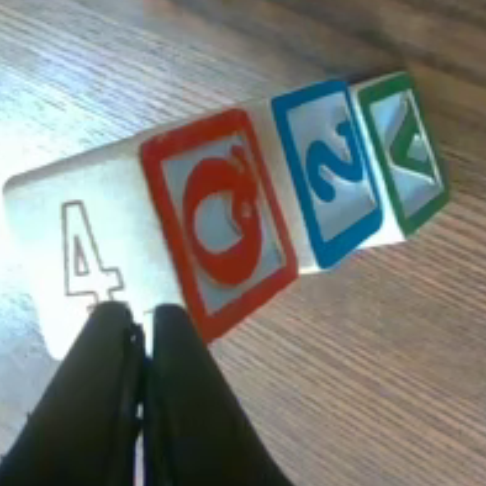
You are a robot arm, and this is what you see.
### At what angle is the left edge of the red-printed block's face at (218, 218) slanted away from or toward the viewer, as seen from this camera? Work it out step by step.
Normal (right, down, forward): x=0.76, y=-0.18, z=-0.62
Result: 49° toward the viewer.

